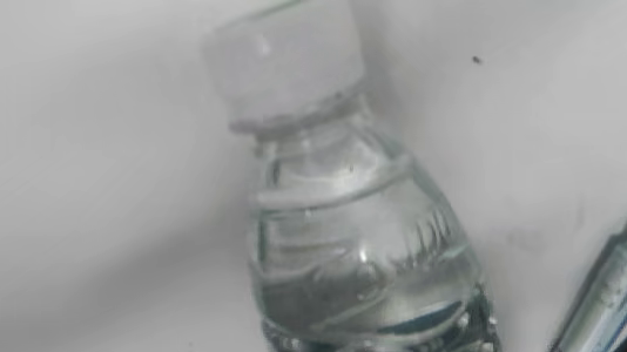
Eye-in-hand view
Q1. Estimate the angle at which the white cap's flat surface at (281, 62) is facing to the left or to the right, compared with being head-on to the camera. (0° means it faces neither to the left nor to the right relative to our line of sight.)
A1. left by 8°

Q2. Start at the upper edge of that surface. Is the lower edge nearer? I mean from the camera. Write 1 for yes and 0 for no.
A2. 0

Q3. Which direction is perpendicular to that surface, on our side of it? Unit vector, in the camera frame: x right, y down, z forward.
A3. x=-0.08, y=0.39, z=-0.92

